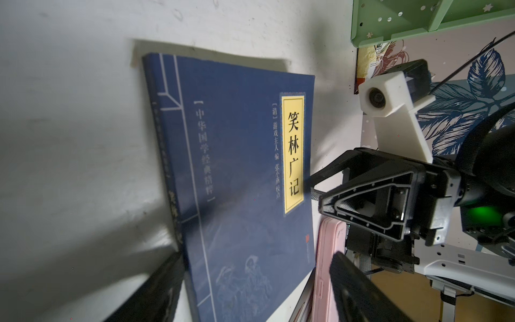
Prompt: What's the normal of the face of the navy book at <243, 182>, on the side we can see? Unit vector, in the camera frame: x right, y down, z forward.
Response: x=0.73, y=0.14, z=-0.67

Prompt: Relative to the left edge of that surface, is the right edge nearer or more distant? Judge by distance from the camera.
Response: more distant

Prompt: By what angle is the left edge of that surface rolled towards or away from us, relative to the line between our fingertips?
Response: towards by 46 degrees

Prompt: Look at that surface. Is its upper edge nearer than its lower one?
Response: yes

